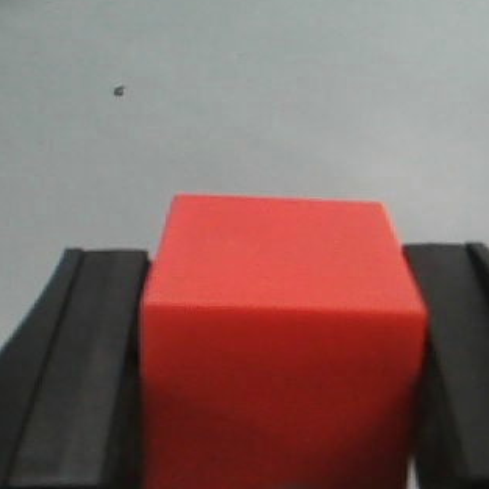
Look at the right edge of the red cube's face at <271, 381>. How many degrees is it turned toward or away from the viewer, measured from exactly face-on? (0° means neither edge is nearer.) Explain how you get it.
Normal (right, down, forward): (-0.01, 0.53, -0.85)
Result: 2° away

